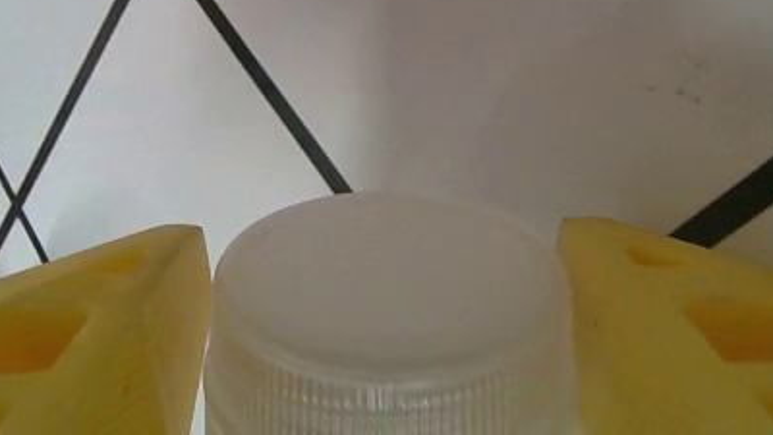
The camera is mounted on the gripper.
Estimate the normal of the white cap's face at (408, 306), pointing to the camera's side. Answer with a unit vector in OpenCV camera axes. (-0.02, -0.85, -0.53)
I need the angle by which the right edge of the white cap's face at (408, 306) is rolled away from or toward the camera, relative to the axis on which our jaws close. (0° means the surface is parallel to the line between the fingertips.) 0°.
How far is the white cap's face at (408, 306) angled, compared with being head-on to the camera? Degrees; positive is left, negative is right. 0
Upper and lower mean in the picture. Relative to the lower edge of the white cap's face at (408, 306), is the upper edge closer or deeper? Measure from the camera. Deeper.
